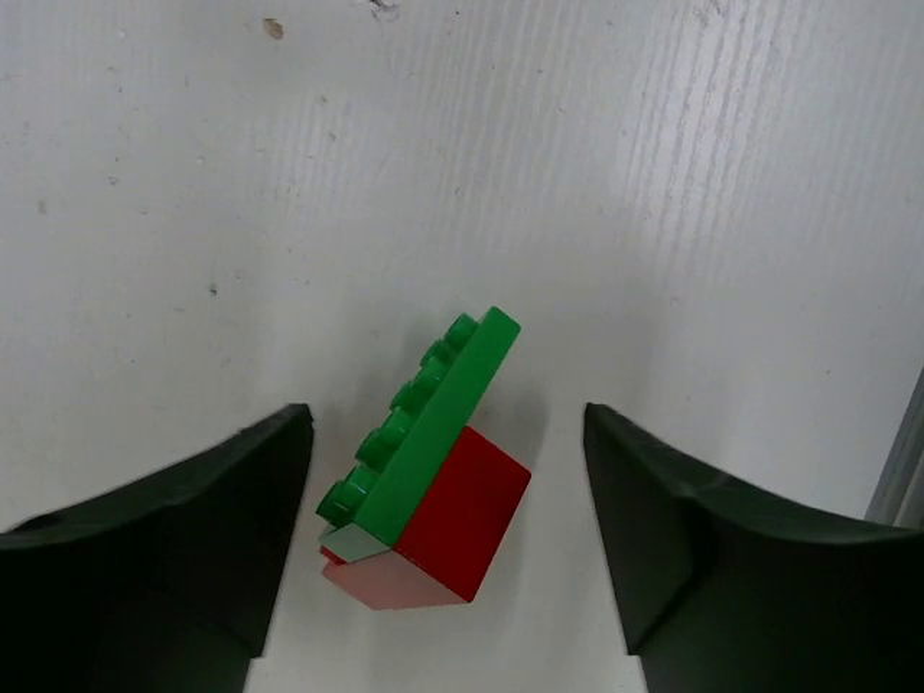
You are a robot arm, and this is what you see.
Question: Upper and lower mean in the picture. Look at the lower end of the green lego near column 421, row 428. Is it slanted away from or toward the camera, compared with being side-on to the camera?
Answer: toward

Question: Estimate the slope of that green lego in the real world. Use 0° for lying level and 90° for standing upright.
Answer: 39°

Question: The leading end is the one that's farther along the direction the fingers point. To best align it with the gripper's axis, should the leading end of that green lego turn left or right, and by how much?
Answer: turn it 28° left

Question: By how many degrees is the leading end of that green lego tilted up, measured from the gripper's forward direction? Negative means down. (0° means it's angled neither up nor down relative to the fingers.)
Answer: 5

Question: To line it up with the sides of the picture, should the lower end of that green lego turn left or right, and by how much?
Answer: turn it 33° right

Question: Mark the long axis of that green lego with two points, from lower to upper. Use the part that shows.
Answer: column 339, row 556 and column 497, row 308

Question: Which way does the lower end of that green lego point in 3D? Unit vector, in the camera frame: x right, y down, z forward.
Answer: x=-0.47, y=0.73, z=-0.50

